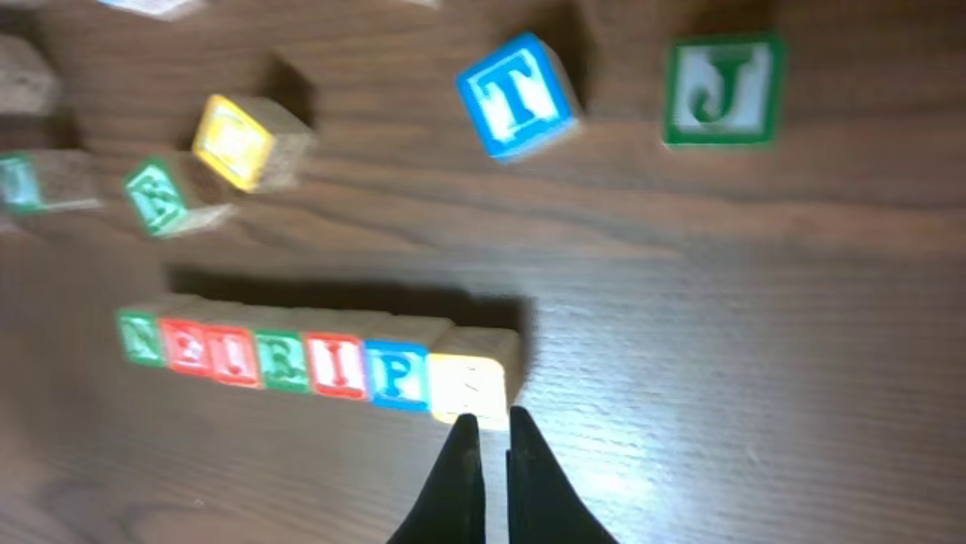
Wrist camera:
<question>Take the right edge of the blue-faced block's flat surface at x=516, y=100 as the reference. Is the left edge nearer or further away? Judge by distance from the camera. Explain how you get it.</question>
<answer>Normal (right, down, forward): (-0.34, 0.25, -0.91)
Result: further away</answer>
